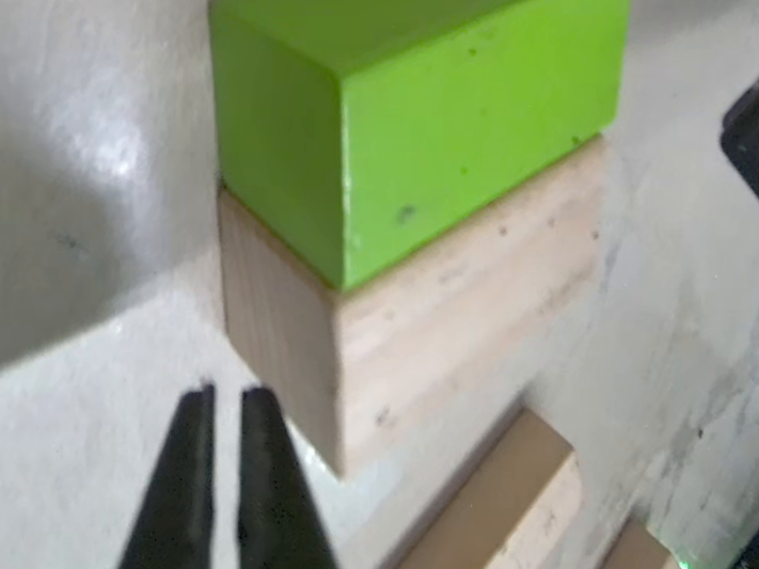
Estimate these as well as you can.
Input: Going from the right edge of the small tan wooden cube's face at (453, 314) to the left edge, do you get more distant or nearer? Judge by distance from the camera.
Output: Nearer
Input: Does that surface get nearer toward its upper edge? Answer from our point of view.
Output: Yep
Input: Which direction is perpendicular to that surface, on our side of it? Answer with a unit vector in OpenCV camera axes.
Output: x=0.67, y=0.50, z=-0.54
